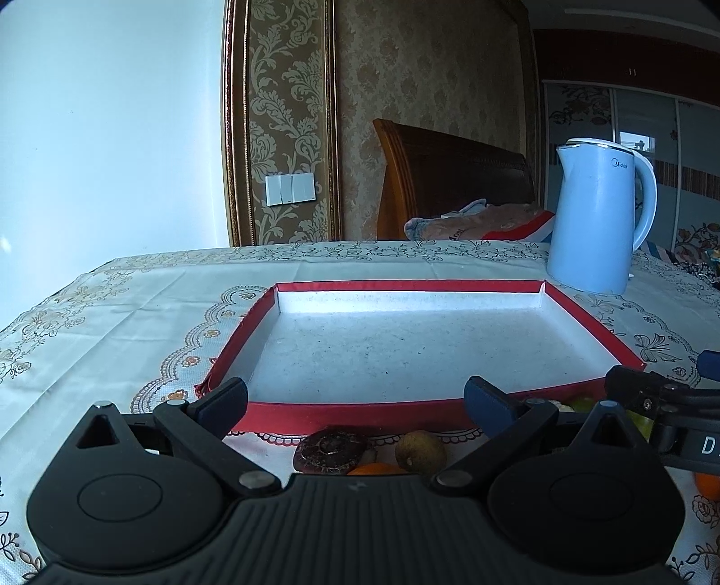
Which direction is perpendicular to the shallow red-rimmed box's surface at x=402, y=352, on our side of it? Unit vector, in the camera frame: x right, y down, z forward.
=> x=-0.01, y=-0.92, z=-0.40
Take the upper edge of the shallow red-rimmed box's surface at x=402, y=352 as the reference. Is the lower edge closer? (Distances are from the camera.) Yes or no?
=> Yes.
